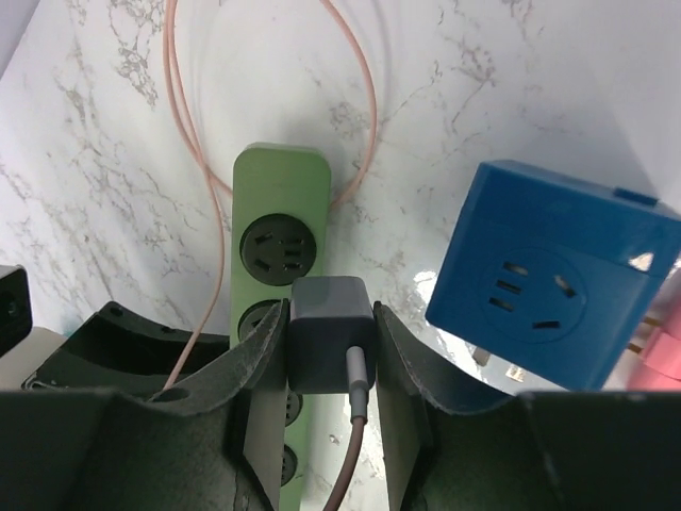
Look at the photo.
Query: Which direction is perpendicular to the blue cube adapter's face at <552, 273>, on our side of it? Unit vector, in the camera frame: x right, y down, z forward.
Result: [-0.51, 0.20, -0.84]
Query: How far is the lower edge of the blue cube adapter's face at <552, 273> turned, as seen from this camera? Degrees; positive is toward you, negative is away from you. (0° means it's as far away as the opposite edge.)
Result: -14
